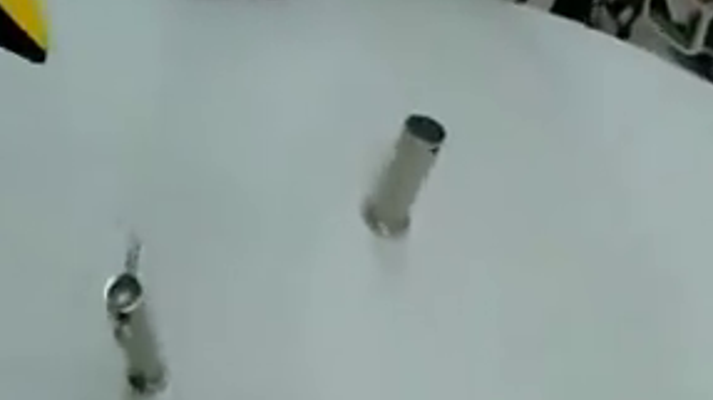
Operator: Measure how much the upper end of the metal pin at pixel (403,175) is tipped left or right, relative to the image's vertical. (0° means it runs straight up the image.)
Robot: 25 degrees right
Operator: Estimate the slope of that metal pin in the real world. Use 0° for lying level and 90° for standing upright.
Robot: 89 degrees
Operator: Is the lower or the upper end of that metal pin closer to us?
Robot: upper
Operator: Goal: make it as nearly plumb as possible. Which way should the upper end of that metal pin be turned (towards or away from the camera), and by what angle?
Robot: 0 degrees
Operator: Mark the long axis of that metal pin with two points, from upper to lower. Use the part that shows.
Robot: (430,118) and (376,233)
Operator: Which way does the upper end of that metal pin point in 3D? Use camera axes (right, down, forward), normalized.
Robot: (0.25, -0.66, -0.71)
